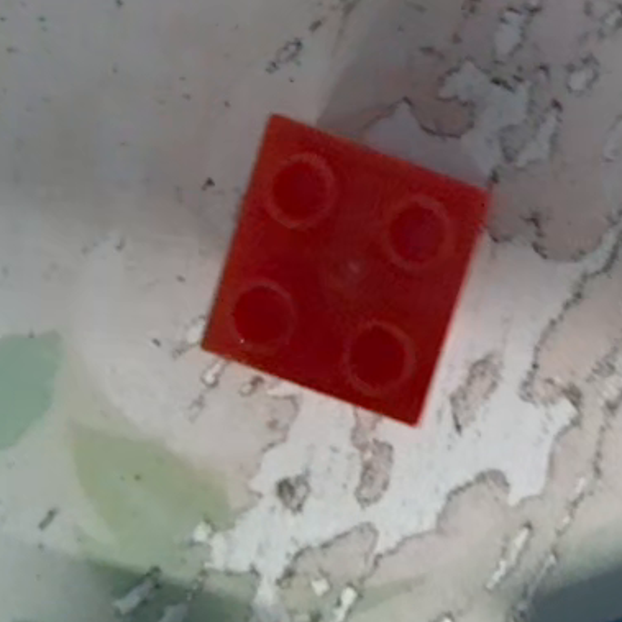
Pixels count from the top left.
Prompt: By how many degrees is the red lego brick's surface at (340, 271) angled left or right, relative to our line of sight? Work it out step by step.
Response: Normal (right, down, forward): x=-0.13, y=0.22, z=-0.97
Result: Left by 6 deg.

